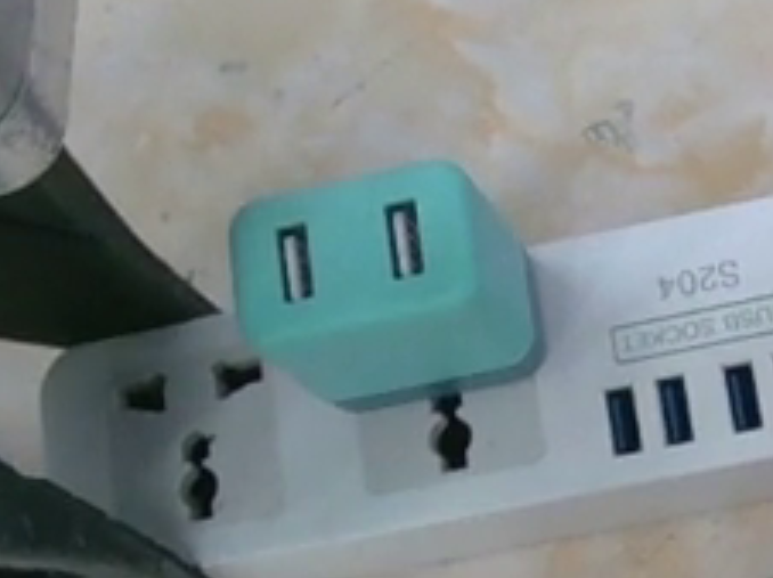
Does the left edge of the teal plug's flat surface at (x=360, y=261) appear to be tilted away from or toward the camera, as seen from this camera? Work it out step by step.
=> Normal (right, down, forward): (-0.28, -0.28, -0.92)
Result: Away from the camera
